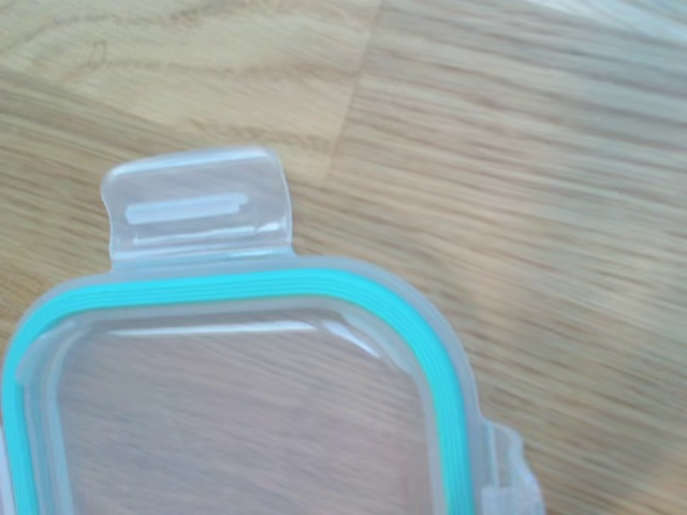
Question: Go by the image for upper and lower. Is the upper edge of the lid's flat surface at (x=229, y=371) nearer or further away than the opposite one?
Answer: Nearer

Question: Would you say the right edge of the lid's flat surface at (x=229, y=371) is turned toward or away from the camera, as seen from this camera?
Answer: Toward

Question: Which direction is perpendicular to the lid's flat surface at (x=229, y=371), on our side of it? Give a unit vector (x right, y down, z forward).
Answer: (-0.28, 0.12, -0.95)

